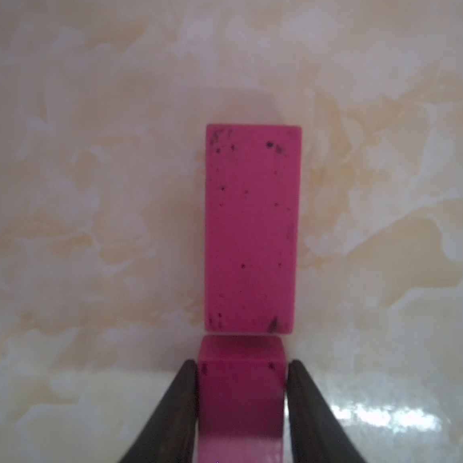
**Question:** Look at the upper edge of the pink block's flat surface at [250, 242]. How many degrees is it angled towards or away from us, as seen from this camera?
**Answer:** 9° towards us.

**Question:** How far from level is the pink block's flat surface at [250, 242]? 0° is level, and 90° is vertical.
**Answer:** 1°.

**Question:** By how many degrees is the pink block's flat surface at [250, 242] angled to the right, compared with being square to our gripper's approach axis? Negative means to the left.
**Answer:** 1

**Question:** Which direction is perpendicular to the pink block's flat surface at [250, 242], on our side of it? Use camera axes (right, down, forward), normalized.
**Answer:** x=-0.03, y=0.13, z=-0.99

